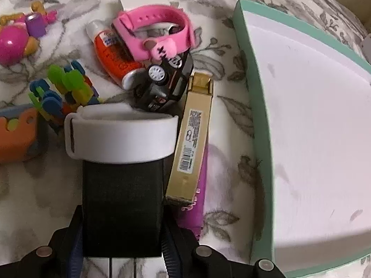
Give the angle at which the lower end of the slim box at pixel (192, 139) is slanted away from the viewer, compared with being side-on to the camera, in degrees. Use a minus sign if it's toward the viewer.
-27
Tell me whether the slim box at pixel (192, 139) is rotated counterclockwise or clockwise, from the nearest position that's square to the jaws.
clockwise
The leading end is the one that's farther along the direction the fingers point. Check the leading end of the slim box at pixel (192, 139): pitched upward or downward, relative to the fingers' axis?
upward
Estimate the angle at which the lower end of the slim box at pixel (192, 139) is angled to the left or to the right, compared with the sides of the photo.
11 degrees to the left
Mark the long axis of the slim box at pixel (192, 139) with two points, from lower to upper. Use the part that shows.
(178, 204) and (203, 73)
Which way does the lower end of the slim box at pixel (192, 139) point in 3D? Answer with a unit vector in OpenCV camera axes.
x=-0.19, y=0.89, z=-0.41
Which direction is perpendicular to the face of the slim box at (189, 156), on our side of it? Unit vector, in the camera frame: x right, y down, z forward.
x=0.12, y=-0.38, z=-0.92
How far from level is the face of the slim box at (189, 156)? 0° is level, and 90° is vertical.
5 degrees
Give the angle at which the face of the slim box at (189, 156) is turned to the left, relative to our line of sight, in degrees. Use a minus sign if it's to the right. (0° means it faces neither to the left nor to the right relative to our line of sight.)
-9
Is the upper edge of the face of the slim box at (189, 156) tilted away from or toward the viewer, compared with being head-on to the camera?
away from the viewer
